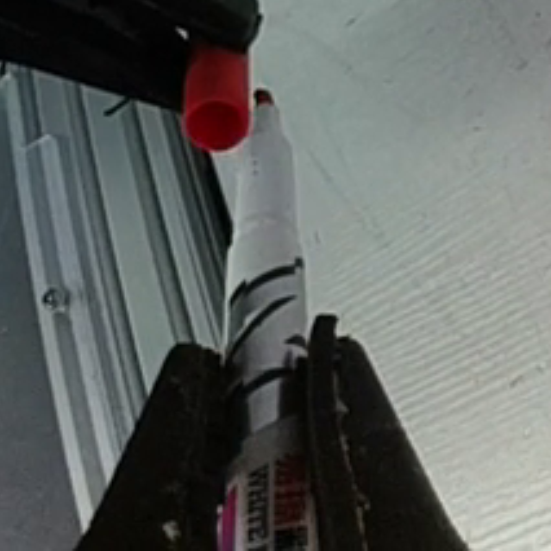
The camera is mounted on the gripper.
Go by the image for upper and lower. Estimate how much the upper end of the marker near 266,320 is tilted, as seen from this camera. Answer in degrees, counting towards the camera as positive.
-46
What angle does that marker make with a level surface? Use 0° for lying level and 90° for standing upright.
29 degrees.
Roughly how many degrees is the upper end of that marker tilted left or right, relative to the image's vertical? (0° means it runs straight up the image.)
0 degrees.
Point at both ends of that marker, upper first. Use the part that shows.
264,91 and 268,550
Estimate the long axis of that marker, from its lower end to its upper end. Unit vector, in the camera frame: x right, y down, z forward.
(-0.01, -0.70, 0.72)
